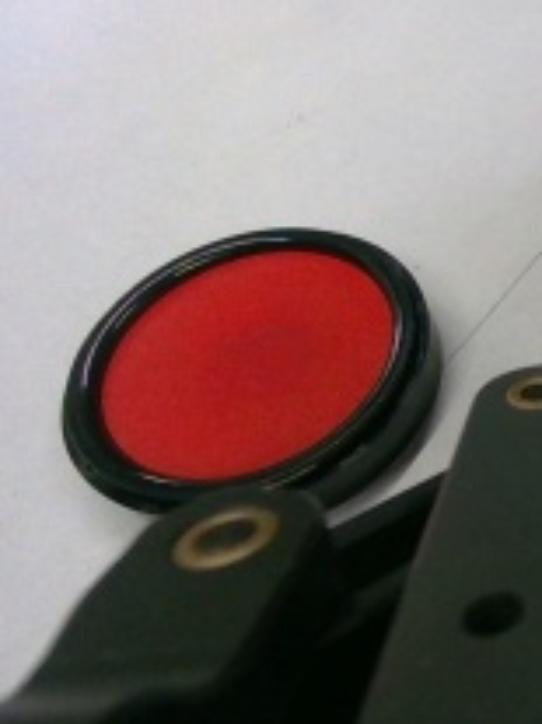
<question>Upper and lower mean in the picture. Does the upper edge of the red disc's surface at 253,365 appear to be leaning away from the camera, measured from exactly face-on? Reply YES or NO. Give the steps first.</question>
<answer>Normal (right, down, forward): (-0.40, -0.54, -0.74)
Result: YES</answer>
